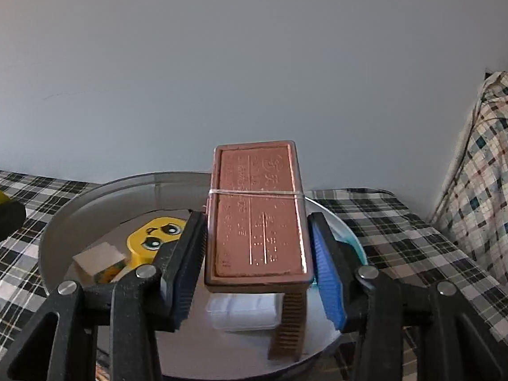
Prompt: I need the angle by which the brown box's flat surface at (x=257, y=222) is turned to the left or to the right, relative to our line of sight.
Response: left by 4°

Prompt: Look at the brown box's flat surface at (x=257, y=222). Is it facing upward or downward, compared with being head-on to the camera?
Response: up

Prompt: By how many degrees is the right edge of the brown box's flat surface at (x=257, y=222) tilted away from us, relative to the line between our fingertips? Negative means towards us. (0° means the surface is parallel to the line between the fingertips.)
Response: -4

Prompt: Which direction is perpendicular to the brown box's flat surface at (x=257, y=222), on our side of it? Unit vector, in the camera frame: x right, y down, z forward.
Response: [-0.07, -0.54, -0.84]

